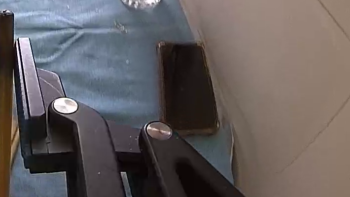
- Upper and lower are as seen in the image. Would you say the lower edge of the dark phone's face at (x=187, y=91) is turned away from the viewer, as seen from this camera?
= no
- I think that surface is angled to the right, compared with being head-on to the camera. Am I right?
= yes
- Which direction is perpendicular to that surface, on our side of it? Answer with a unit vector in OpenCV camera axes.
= [0.21, -0.58, -0.78]
